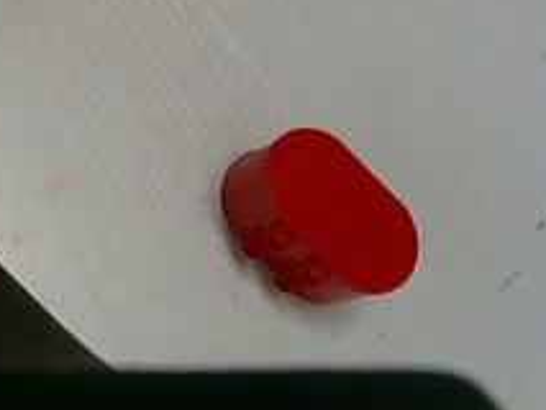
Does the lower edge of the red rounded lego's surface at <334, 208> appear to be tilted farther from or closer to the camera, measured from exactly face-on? closer
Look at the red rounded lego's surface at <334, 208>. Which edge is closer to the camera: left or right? left
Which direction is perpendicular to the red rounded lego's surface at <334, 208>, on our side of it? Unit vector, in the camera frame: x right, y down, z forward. x=0.48, y=-0.20, z=-0.85
